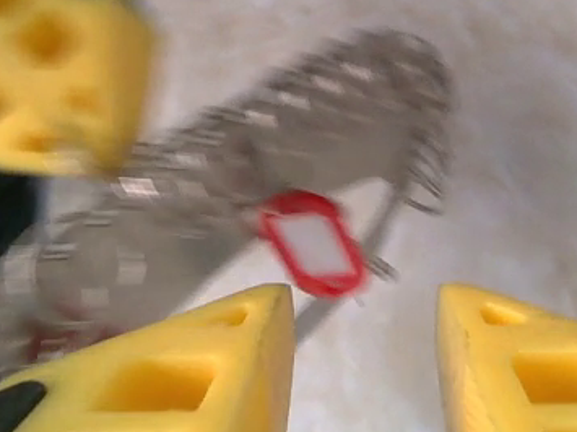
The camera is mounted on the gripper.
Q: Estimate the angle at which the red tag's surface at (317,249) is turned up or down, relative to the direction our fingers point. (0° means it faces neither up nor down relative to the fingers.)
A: down by 5°
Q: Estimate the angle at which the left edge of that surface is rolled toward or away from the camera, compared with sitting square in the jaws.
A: toward by 10°
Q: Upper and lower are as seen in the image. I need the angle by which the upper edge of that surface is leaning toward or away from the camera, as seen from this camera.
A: toward by 46°
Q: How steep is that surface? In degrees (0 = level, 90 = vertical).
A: 77°
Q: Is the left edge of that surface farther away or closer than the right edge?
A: closer
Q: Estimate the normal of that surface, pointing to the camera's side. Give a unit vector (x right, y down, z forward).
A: x=0.08, y=0.68, z=-0.73
